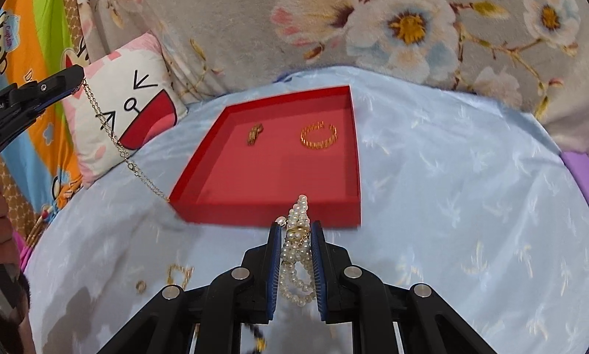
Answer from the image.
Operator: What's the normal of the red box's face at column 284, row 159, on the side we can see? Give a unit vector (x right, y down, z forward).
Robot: (-0.24, -0.66, -0.72)
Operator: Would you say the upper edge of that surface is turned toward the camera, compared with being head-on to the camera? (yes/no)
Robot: No.
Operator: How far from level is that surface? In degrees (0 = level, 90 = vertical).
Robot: 5°.
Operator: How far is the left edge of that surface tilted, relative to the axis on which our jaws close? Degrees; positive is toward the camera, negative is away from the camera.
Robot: -14
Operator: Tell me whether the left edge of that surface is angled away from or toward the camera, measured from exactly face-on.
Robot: Away from the camera.
